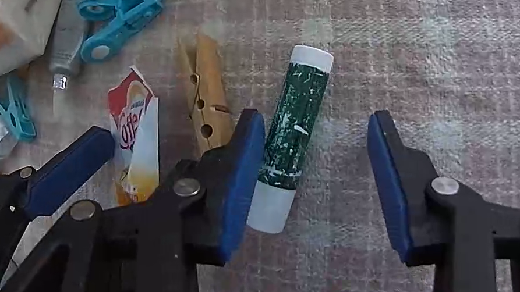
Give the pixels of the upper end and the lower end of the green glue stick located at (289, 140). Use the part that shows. (314, 48) and (264, 232)
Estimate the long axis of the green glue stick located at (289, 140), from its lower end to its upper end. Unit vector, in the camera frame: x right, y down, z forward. [0.26, -0.96, -0.11]
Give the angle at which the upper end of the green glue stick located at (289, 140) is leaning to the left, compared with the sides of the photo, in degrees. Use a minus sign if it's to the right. -15
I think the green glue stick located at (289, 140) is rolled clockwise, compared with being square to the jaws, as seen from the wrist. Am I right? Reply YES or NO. YES
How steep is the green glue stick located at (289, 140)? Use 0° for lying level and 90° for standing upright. 0 deg.
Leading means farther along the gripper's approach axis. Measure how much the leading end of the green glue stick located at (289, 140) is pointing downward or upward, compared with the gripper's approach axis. Up by 60 deg.
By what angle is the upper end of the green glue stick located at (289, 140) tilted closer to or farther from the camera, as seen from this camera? Closer by 5 deg.
